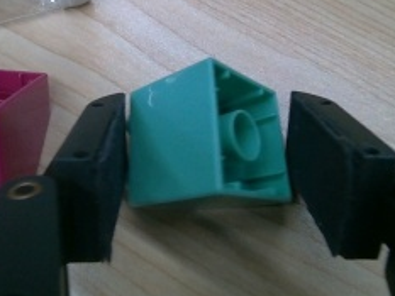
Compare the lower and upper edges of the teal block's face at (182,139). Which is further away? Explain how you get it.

Normal (right, down, forward): (-0.61, -0.17, -0.77)
Result: Upper.

